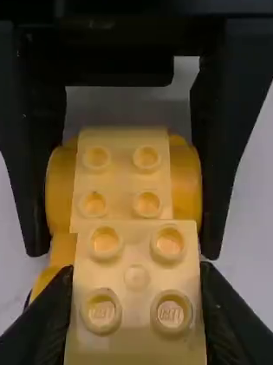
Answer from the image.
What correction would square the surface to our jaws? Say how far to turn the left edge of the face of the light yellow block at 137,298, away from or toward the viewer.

turn it toward the viewer by 2°

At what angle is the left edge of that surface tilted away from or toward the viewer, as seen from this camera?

away from the viewer by 2°

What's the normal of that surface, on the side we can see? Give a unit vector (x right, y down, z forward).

x=-0.03, y=-0.42, z=-0.91

